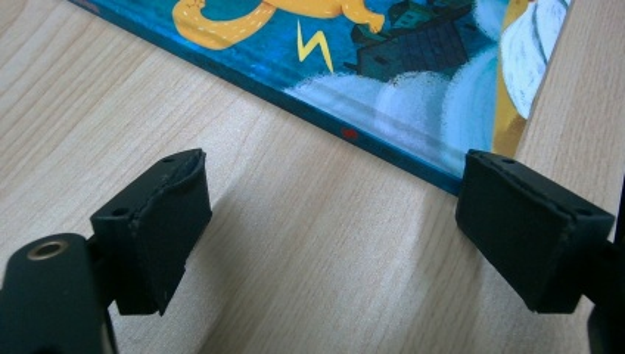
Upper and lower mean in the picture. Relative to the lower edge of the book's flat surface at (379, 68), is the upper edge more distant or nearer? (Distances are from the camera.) more distant
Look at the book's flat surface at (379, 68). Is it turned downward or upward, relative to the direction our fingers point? up
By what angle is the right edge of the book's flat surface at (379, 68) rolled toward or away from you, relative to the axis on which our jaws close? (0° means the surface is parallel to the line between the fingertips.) 1° away
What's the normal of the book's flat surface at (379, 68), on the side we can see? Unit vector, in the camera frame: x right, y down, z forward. [0.02, -0.40, -0.92]
